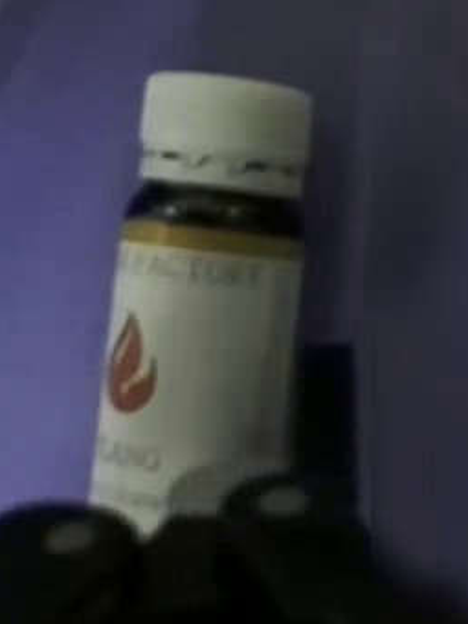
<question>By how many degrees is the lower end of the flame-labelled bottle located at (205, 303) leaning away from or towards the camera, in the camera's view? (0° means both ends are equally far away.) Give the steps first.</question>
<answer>Ends: lower (178, 533); upper (232, 76)
Axis, upper to lower (right, down, forward): (-0.11, 0.99, -0.08)
Result: 5 degrees towards</answer>
